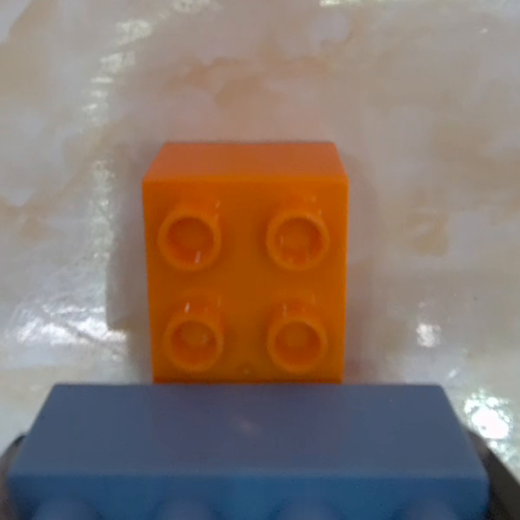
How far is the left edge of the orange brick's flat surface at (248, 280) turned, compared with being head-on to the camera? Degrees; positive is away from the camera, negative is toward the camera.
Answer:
0
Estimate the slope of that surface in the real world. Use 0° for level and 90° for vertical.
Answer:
4°
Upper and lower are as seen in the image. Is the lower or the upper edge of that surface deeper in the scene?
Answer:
the lower edge
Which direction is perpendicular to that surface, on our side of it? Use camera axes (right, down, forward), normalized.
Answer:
[0.02, 0.35, -0.94]
